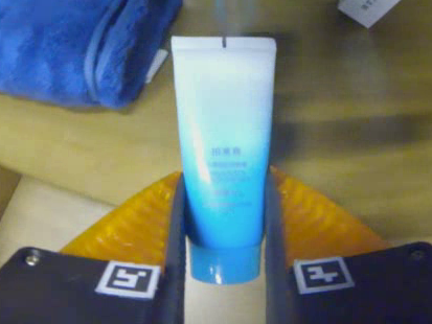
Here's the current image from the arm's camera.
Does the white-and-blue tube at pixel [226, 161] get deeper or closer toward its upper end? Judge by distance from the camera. Closer.
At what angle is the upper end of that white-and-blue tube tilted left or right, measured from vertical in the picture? 0°.
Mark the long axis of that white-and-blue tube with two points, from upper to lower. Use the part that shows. [227, 36] and [225, 283]
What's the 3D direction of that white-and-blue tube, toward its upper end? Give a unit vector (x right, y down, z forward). x=0.00, y=-0.97, z=-0.24
